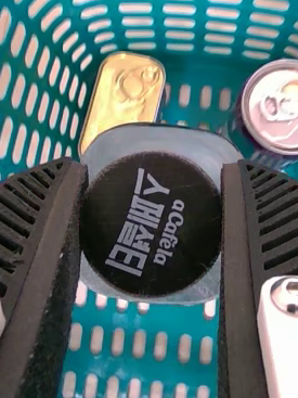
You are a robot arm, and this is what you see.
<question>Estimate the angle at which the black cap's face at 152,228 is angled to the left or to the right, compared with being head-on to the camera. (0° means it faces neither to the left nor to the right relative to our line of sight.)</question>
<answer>To the left by 5°</answer>
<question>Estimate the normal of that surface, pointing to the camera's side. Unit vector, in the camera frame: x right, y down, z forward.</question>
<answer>[-0.09, -0.03, -1.00]</answer>
